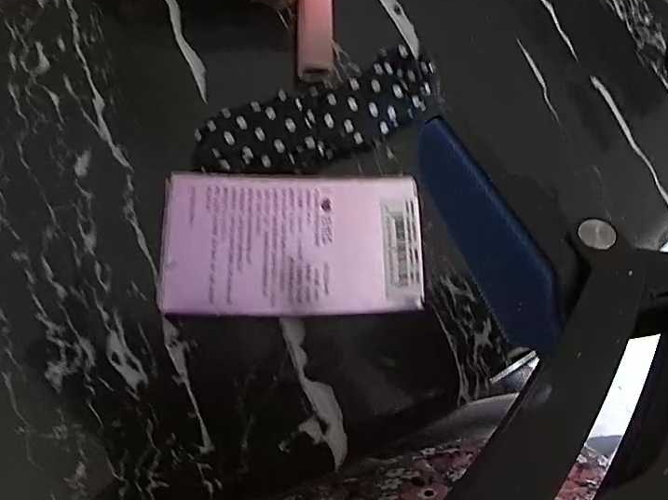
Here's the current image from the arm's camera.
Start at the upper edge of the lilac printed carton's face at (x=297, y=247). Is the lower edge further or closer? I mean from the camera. Closer
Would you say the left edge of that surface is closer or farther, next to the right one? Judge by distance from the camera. Closer
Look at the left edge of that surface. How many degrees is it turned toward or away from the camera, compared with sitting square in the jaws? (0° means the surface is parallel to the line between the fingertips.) Away by 2 deg
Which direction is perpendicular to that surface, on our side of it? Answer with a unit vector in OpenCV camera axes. (0.23, -0.14, -0.96)
